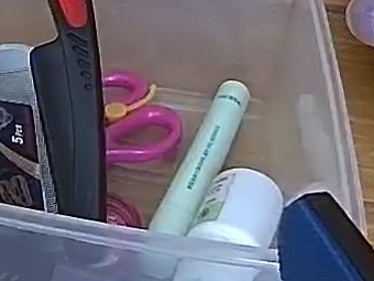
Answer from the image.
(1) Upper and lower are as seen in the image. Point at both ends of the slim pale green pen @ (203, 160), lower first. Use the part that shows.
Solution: (163, 236) and (241, 82)
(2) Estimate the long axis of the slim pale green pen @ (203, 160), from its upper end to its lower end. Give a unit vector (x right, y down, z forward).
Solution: x=-0.33, y=0.59, z=-0.74
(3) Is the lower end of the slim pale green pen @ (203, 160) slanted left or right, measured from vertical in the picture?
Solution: left
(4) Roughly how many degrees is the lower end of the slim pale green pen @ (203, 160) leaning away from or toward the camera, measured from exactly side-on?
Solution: 48 deg toward
